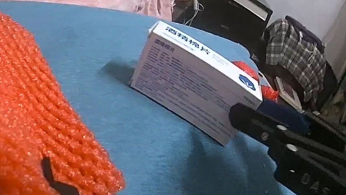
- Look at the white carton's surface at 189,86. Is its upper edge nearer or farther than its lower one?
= nearer
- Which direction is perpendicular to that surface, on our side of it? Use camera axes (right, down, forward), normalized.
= (-0.21, 0.50, -0.84)
